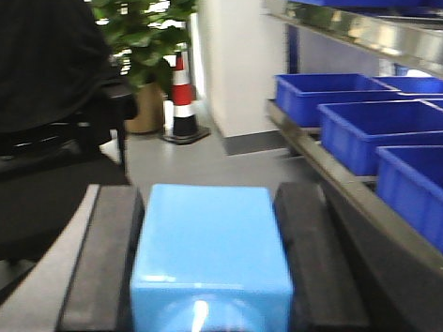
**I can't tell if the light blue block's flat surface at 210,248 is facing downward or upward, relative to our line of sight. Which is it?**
upward

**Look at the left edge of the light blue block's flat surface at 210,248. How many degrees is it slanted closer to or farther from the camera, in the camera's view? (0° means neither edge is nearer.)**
5 deg closer to the camera

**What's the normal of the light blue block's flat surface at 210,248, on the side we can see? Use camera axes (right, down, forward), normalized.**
[0.06, -0.86, -0.50]

